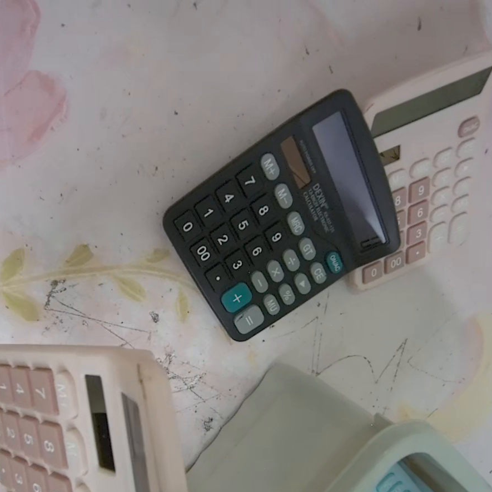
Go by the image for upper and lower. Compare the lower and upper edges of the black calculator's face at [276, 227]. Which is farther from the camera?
The lower edge.
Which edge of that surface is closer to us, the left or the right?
The left edge.
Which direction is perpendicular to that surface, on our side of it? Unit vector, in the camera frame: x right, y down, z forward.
(0.32, 0.23, -0.92)
